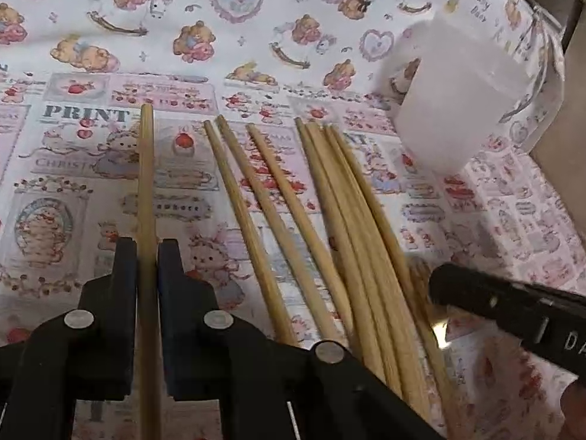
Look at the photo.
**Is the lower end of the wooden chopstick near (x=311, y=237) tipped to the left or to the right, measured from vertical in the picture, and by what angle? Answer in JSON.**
{"direction": "right", "degrees": 26}

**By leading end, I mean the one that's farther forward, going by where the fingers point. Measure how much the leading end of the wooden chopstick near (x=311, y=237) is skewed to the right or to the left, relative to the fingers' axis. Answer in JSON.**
{"direction": "left", "degrees": 13}

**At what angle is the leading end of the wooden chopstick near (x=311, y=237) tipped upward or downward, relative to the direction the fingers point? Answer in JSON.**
{"direction": "up", "degrees": 31}

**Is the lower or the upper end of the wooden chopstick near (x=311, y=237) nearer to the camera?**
the lower end

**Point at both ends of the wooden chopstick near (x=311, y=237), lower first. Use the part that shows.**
(x=363, y=354) and (x=249, y=123)

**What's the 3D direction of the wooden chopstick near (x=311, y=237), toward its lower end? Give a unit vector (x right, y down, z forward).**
[0.42, 0.81, -0.41]

